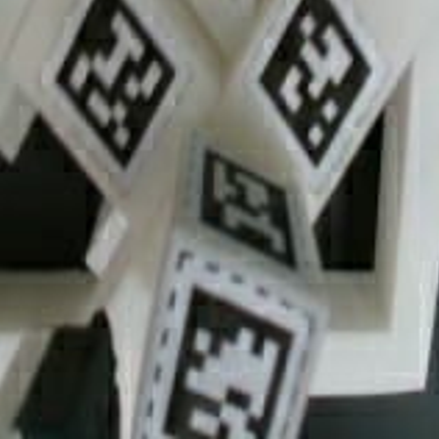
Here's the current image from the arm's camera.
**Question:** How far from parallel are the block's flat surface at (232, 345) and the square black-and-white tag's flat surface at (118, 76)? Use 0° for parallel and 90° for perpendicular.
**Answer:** 1 degree

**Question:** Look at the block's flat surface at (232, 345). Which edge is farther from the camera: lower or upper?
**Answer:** the lower edge

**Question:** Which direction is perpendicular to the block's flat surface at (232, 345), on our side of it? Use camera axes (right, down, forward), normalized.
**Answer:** (-0.02, 0.47, -0.88)

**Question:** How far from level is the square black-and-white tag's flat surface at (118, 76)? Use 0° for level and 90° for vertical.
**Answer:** 1 degree

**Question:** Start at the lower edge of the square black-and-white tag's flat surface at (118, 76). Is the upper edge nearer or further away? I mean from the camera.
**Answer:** nearer

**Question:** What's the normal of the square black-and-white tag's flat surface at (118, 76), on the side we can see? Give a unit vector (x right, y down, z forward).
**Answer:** (-0.02, 0.45, -0.89)

